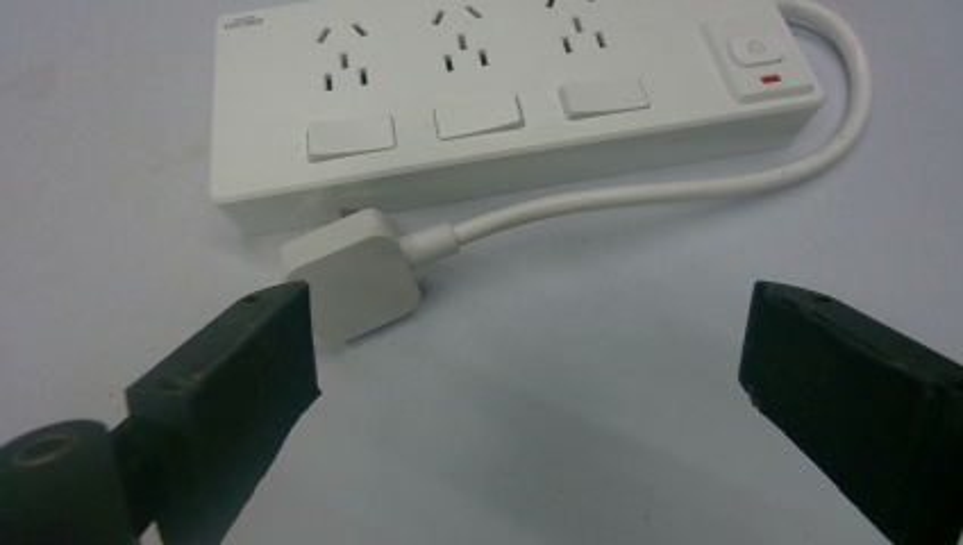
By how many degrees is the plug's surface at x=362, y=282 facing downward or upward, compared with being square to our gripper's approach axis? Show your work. Normal (right, down, forward): (0.38, 0.60, -0.71)
Fingers: (-0.01, -0.31, 0.95)
Result: down by 22 degrees
